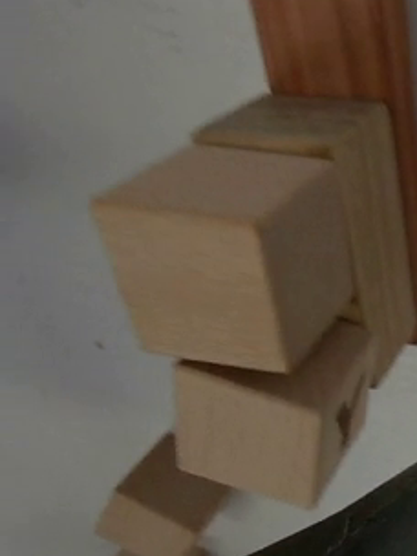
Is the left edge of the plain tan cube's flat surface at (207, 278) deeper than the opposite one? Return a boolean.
true
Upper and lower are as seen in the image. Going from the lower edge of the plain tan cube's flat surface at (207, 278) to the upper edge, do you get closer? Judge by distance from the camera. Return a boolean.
true
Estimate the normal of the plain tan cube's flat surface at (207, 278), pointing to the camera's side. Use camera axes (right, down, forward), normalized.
(-0.52, 0.48, -0.71)
